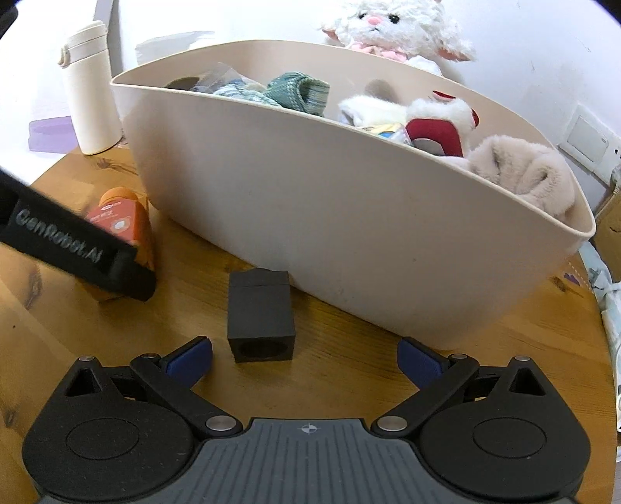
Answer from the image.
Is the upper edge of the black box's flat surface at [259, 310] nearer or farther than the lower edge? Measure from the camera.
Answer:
Farther
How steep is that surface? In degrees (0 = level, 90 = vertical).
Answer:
0°
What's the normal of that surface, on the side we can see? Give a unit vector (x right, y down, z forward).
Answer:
x=0.11, y=-0.66, z=-0.74
